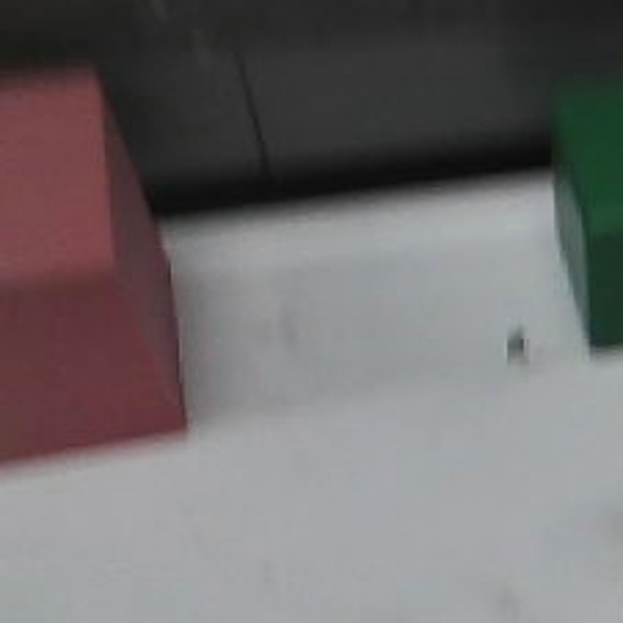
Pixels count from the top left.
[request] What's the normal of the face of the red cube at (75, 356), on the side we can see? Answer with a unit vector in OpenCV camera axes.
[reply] [0.13, 0.72, -0.68]
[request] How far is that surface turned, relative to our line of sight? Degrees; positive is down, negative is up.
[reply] 48
